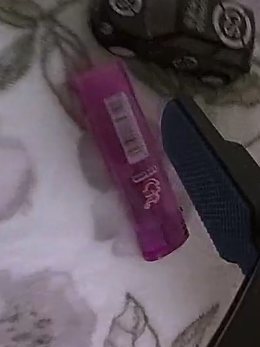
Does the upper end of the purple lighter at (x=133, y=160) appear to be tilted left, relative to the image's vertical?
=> yes
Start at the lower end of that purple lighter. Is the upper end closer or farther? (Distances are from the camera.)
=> closer
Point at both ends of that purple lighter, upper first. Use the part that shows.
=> (x=90, y=67) and (x=173, y=253)
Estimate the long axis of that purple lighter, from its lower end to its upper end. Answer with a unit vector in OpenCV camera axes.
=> [-0.40, -0.88, -0.27]
